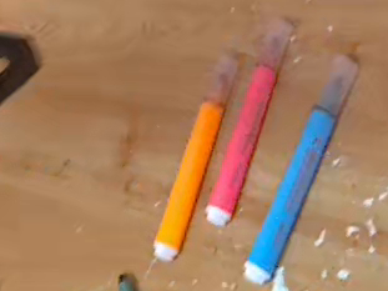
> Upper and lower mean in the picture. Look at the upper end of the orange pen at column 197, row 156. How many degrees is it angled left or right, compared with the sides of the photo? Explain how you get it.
Ends: upper column 230, row 54; lower column 162, row 262
Result: 18 degrees right
